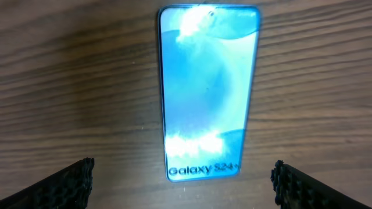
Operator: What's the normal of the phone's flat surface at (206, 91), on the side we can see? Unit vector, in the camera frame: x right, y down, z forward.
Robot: x=0.12, y=0.41, z=-0.90
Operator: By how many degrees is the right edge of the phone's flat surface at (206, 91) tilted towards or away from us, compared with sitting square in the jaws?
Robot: 7 degrees away
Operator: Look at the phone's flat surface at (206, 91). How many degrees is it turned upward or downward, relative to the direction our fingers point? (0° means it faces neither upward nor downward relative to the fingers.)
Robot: 2 degrees up
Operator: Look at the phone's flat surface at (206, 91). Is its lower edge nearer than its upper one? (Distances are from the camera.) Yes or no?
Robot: no
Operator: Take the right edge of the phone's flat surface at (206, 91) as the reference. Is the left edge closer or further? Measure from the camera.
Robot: closer
